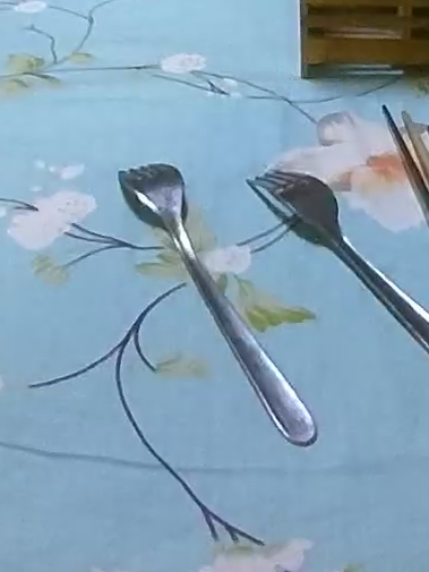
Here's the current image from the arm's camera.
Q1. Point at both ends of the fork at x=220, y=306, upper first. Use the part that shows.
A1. x=137, y=162 and x=308, y=445

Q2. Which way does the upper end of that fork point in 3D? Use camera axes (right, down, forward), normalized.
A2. x=-0.38, y=-0.65, z=0.65

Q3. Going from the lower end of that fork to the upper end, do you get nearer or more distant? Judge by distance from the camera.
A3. More distant.

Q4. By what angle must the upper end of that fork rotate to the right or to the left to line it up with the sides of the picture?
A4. Turn it 31° right.

